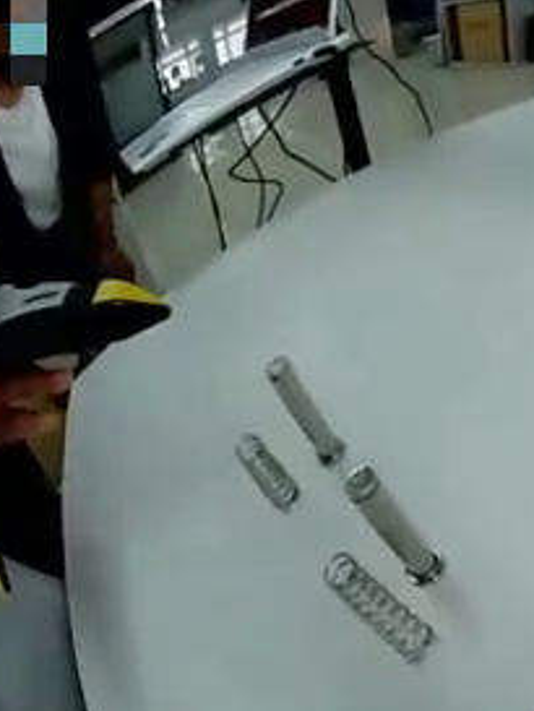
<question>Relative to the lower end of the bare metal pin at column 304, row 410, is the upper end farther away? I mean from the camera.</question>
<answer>No</answer>
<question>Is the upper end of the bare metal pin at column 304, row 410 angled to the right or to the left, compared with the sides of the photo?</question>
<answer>Left</answer>
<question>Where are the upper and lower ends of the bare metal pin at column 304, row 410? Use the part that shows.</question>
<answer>column 272, row 360 and column 338, row 459</answer>
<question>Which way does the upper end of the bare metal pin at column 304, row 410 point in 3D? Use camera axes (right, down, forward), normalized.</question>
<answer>[-0.49, -0.71, -0.50]</answer>
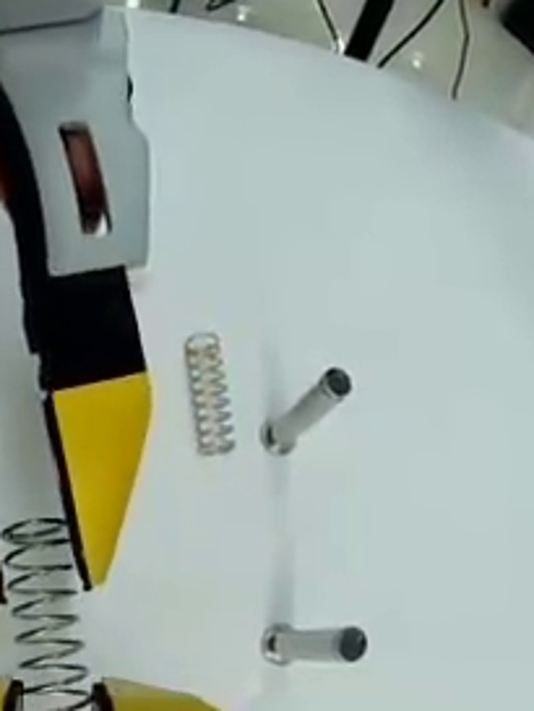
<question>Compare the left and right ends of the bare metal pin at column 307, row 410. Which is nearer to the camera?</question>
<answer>Right</answer>
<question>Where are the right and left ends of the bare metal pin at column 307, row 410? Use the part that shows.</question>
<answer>column 347, row 373 and column 267, row 447</answer>
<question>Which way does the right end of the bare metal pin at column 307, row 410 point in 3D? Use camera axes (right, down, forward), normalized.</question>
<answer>[0.35, -0.46, -0.82]</answer>
